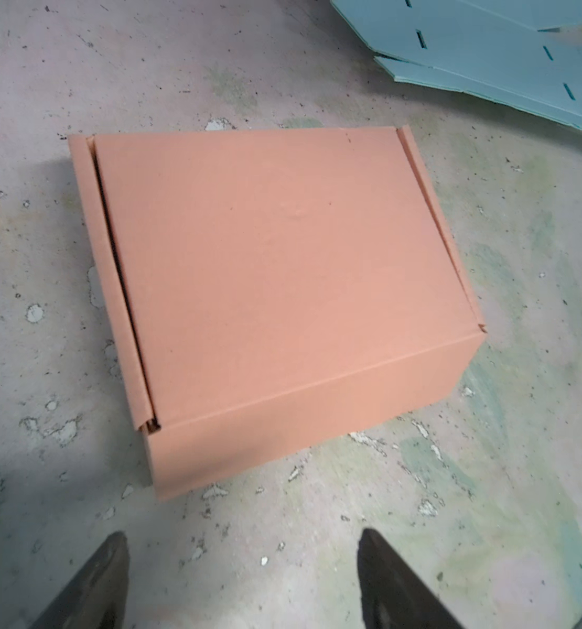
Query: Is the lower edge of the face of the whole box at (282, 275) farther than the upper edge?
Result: Nope.
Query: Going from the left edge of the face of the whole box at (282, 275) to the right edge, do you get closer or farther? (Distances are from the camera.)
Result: Farther.
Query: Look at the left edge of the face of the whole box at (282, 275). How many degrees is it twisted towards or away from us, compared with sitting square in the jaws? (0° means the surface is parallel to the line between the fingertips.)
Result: Towards us by 14 degrees.
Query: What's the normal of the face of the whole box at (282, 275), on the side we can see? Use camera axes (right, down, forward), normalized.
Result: (0.38, -0.34, -0.86)
